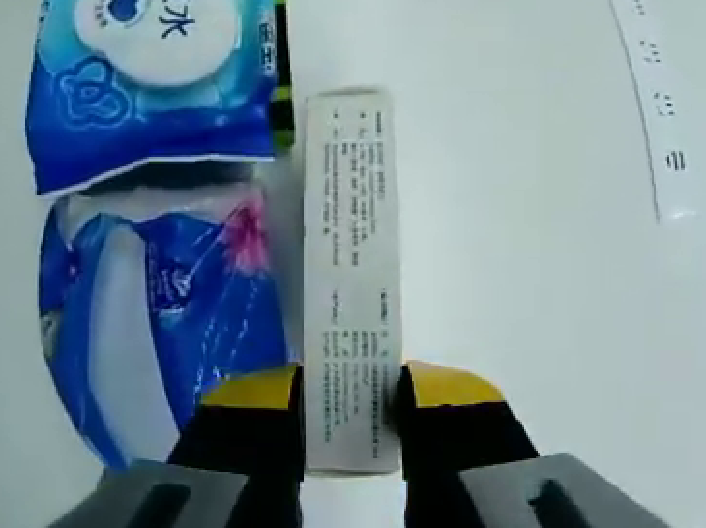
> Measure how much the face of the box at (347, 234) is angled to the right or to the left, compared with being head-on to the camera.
4° left
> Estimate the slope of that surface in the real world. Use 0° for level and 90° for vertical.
14°
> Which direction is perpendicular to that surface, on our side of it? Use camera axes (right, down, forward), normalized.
(-0.05, -0.05, -1.00)
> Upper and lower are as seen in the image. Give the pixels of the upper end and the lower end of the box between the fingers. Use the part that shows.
(356, 91) and (351, 473)
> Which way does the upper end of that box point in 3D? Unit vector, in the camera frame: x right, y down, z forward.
(0.01, -0.99, 0.10)
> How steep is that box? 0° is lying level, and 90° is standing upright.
9°
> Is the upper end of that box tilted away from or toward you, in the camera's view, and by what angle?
4° away
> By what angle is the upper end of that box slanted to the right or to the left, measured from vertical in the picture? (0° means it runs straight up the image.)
1° right
